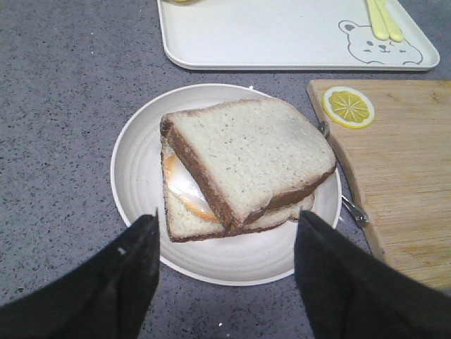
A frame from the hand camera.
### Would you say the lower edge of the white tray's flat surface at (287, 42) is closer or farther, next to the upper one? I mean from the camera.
closer

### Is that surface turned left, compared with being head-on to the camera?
no

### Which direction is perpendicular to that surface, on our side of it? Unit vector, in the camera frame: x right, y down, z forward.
[0.17, -0.54, -0.82]

